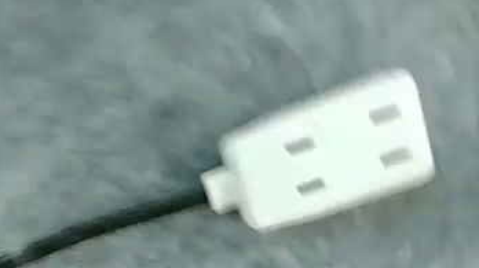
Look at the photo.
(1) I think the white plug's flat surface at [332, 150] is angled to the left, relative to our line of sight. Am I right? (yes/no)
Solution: No.
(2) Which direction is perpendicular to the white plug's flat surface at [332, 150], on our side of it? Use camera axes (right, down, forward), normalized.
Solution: x=0.11, y=-0.02, z=-0.99
